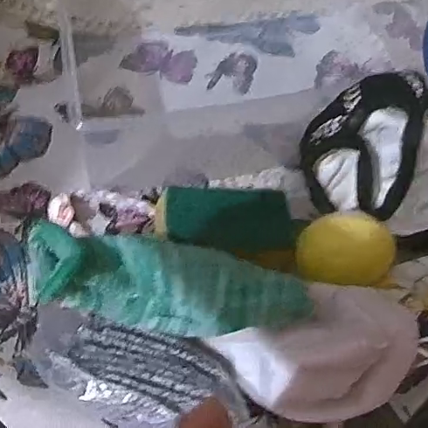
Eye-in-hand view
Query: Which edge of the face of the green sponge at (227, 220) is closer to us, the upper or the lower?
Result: lower
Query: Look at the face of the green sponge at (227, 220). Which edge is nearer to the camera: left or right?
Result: left
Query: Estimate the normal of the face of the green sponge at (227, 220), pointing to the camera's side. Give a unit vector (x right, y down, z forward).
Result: (0.21, -0.42, -0.89)
